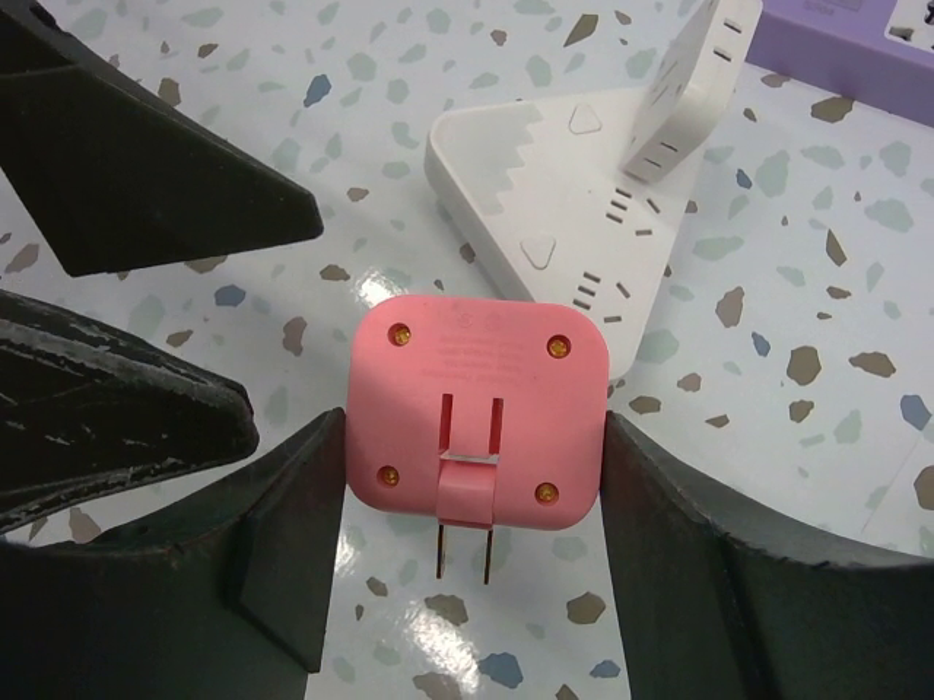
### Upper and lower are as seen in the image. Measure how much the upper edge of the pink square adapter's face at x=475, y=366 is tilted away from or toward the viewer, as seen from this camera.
Away by 1 degree.

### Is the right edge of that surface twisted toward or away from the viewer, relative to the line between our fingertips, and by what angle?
Toward by 7 degrees.

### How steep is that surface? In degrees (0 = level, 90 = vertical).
13 degrees.

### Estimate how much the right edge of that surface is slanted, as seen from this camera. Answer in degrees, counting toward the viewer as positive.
8

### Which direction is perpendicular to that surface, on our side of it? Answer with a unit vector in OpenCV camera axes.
[-0.15, -0.05, -0.99]

